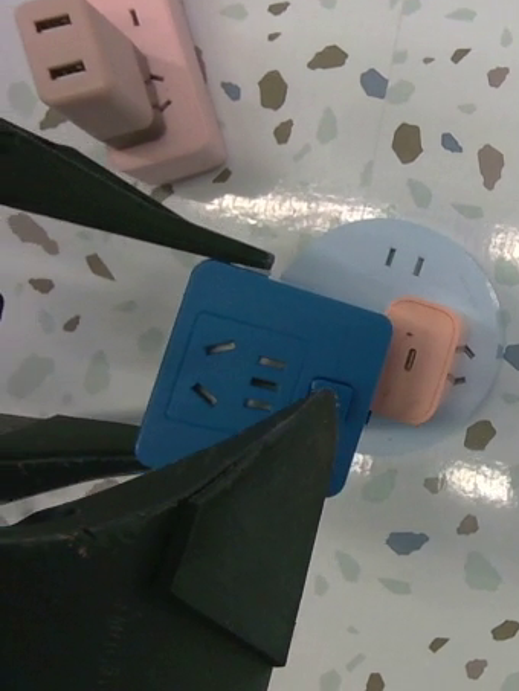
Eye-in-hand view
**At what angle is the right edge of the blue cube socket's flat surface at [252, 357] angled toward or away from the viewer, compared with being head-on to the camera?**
0°.

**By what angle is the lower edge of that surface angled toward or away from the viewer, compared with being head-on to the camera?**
7° away.

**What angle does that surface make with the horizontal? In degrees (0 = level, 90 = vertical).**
27°.

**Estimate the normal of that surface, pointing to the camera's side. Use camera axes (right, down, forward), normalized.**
(0.01, 0.11, -0.99)

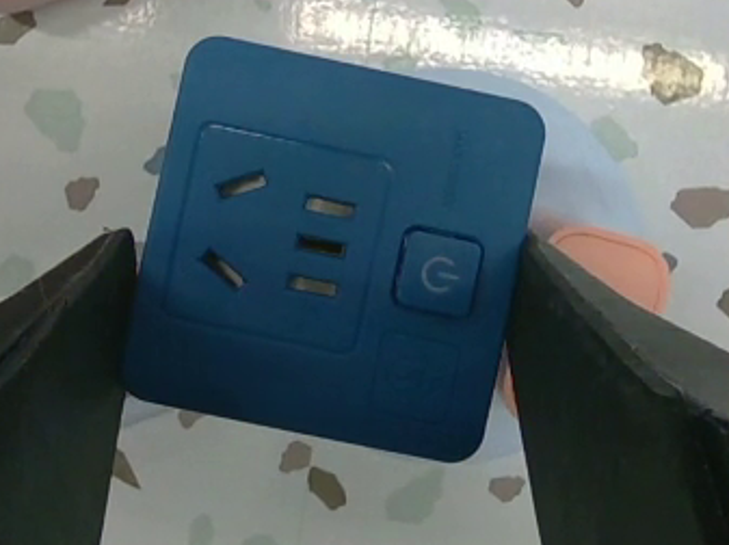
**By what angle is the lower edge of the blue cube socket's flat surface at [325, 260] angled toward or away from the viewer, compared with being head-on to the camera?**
7° away.

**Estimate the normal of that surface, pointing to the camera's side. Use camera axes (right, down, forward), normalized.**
(0.06, 0.13, -0.99)

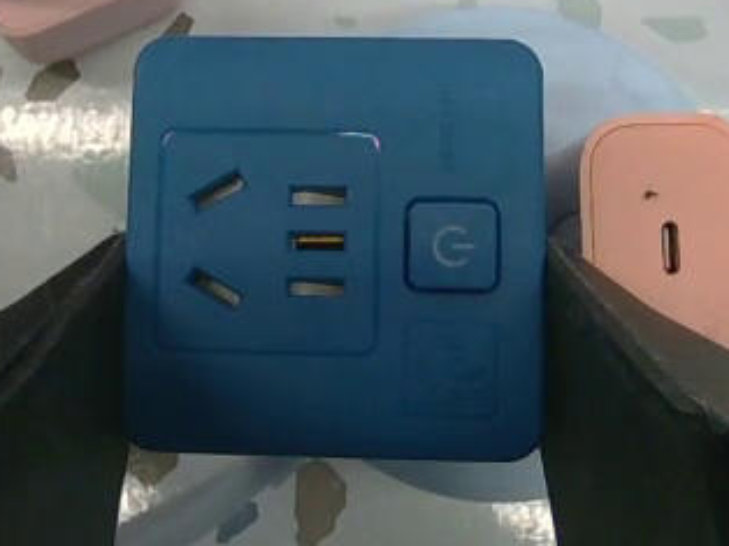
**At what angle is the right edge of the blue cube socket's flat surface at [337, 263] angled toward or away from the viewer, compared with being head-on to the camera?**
3° toward.

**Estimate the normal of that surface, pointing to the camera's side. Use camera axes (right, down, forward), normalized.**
(-0.02, 0.02, -1.00)

